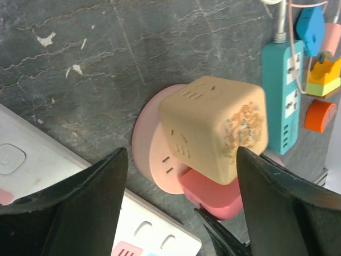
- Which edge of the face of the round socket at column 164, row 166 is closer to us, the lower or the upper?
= the upper edge
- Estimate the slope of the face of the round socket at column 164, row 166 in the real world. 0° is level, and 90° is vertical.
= 3°
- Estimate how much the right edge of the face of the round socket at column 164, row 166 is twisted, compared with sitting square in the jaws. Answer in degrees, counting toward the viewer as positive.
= -37
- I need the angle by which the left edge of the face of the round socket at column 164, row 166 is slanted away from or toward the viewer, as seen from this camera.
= 37° toward the viewer
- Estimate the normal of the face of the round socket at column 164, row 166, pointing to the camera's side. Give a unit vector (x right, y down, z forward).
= (0.57, 0.30, -0.76)
